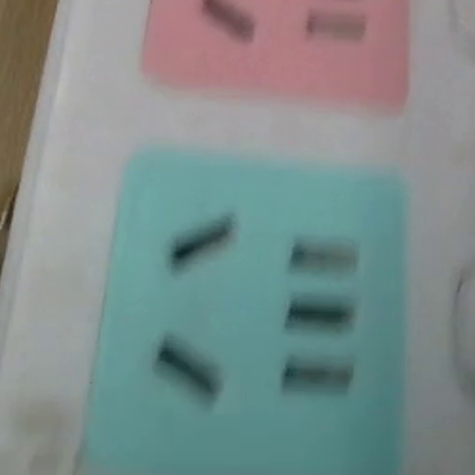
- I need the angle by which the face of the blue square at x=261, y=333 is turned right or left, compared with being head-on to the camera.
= right by 6°
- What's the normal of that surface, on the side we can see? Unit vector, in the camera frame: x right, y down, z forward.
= [0.07, -0.12, -0.99]
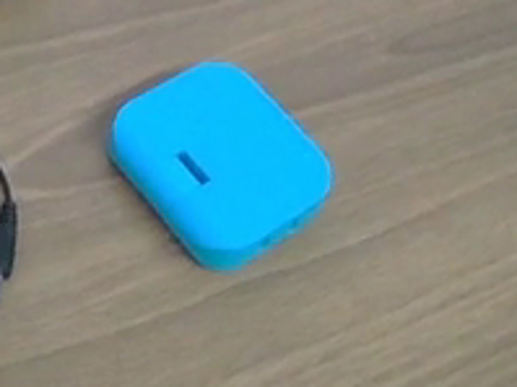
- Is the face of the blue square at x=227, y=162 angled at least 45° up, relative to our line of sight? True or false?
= false
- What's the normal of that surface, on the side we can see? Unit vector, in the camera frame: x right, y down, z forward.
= [0.19, -0.51, -0.84]
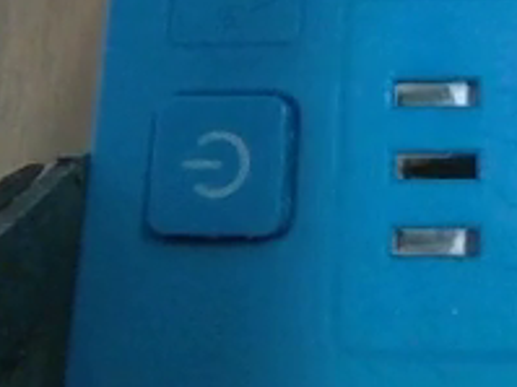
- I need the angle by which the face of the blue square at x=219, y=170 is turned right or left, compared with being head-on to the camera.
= left by 19°
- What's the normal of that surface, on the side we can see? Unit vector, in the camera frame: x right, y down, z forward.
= [-0.29, -0.03, -0.96]
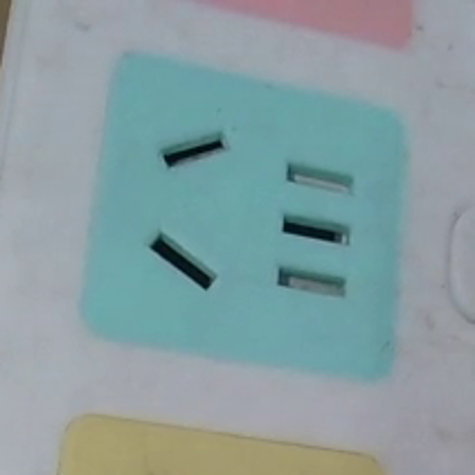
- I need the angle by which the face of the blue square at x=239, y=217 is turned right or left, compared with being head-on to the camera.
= right by 12°
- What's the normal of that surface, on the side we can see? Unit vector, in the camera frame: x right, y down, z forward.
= [0.18, -0.45, -0.88]
